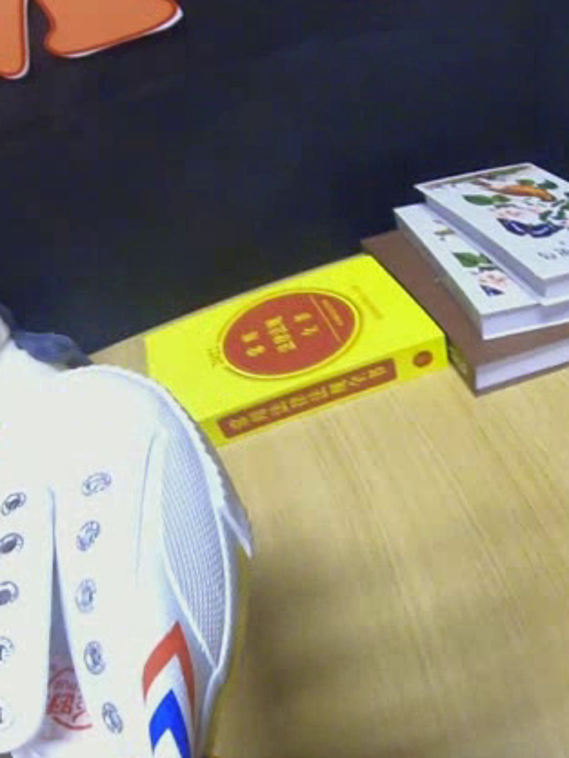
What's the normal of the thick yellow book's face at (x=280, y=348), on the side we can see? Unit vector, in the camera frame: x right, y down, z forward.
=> [-0.25, -0.71, -0.66]
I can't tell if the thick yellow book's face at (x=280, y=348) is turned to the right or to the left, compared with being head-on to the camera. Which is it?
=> Left.
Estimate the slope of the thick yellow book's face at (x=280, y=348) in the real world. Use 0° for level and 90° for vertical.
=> 4°.
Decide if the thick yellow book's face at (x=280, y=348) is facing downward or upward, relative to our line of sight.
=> Up.
